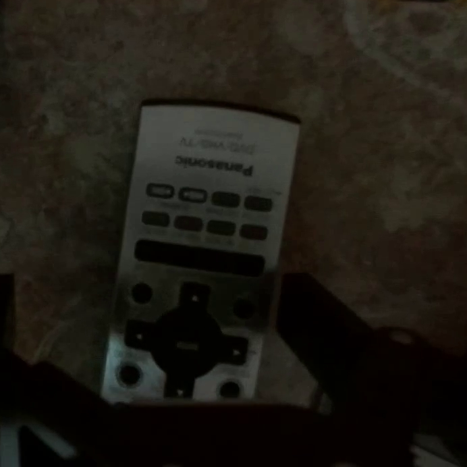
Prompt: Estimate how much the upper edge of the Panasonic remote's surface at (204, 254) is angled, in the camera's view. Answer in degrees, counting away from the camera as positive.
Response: -6

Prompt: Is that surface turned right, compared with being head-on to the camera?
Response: Yes.

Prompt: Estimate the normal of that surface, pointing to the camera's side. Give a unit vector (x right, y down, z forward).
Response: (0.21, 0.07, -0.97)

